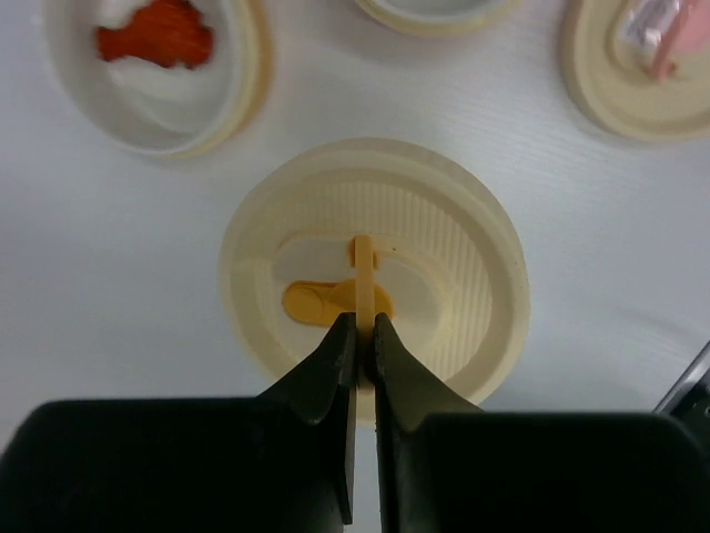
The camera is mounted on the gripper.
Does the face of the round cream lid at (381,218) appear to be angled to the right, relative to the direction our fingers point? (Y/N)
N
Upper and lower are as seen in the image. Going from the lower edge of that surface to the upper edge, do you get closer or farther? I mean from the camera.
Closer
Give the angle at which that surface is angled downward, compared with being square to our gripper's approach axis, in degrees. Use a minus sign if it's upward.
-23
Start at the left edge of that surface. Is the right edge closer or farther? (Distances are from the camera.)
Closer
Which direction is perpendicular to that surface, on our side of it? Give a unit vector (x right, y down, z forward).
x=-0.22, y=0.45, z=-0.87
